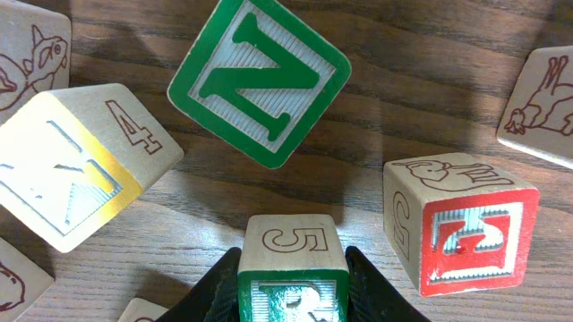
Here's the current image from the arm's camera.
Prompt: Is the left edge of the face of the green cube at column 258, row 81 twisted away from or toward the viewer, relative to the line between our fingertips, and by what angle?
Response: toward by 1°

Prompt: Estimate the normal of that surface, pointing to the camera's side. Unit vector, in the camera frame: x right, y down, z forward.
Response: [0.01, 0.31, -0.95]

